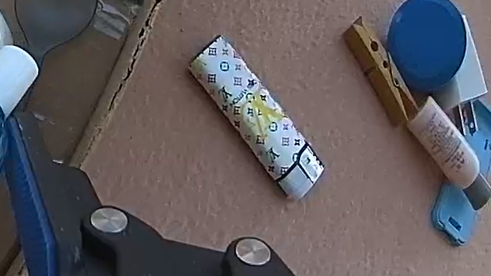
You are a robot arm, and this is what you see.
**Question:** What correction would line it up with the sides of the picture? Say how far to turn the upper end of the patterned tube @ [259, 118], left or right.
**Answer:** turn it right by 37°

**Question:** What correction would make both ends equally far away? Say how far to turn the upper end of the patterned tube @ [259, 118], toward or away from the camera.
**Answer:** turn it away from the camera by 5°

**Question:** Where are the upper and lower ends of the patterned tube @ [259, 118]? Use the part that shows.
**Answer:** [204, 48] and [310, 190]

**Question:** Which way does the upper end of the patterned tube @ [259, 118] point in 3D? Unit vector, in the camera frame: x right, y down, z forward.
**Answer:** (-0.62, -0.78, -0.10)

